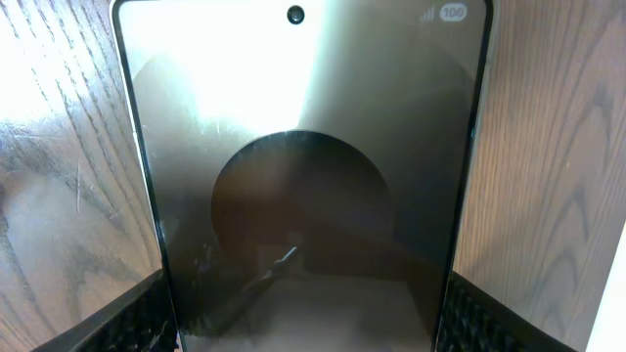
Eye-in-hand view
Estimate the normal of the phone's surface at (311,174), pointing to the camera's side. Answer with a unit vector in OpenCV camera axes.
x=-0.03, y=0.34, z=-0.94
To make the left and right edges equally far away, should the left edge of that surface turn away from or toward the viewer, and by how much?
Turn it 2 degrees toward the viewer
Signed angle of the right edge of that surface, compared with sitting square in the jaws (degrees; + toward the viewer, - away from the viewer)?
1
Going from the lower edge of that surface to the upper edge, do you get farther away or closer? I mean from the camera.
Closer
